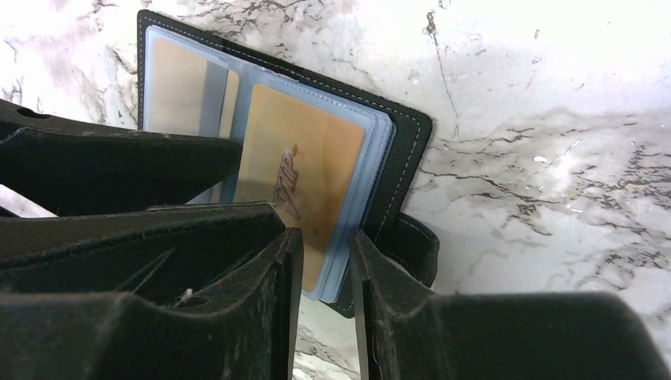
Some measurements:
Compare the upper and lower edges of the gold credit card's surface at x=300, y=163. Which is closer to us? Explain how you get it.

Normal (right, down, forward): x=-0.44, y=0.24, z=-0.87
Result: the upper edge

